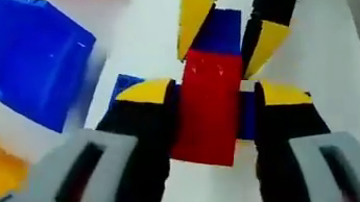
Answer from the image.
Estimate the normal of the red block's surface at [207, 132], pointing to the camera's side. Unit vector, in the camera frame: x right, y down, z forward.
(-0.14, -0.33, -0.93)

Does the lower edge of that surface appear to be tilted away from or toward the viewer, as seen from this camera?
toward

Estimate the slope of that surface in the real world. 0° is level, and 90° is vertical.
6°

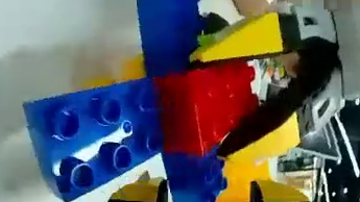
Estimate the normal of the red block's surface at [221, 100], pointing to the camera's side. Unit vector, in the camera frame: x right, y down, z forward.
(0.72, -0.05, -0.69)

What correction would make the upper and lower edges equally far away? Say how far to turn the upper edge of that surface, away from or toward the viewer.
turn it toward the viewer by 6°

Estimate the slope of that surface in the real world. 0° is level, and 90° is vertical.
15°

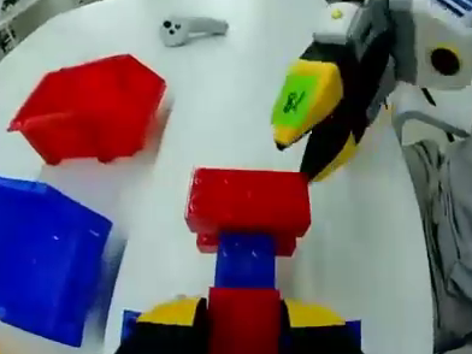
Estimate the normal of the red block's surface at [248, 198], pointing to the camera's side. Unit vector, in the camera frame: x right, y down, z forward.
(0.04, -0.48, -0.87)

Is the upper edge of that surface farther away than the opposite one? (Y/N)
Y

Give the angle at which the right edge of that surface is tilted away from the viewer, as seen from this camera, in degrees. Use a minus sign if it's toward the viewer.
5

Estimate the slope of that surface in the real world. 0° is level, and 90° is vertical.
6°

